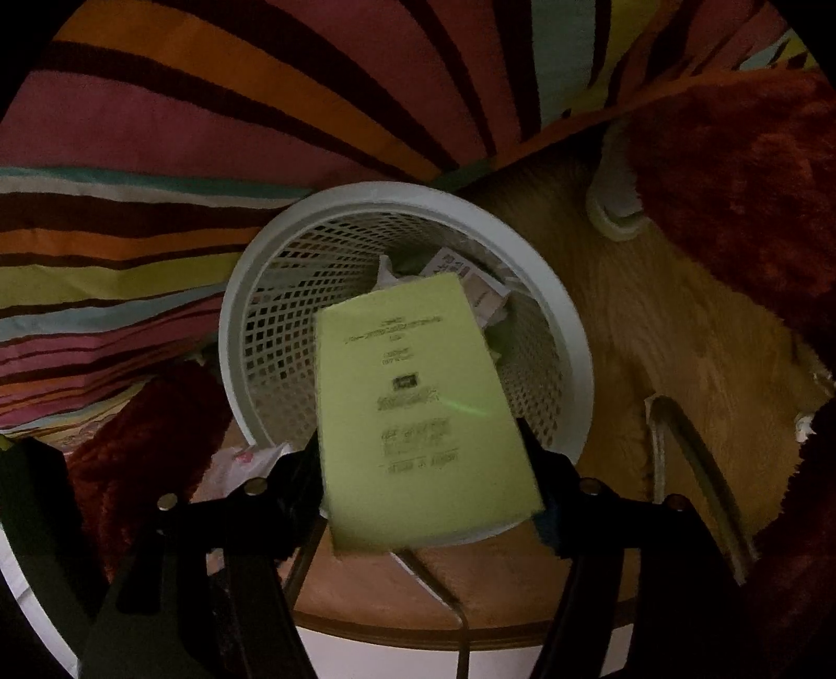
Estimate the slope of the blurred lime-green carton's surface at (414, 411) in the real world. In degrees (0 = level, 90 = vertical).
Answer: 49°
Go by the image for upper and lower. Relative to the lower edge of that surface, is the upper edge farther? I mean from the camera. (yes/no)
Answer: yes
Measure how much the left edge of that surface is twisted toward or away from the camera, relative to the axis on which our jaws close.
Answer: 6° away
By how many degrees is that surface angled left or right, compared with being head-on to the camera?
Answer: 7° left
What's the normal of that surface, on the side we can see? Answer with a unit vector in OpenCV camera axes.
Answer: (-0.11, -0.56, -0.82)
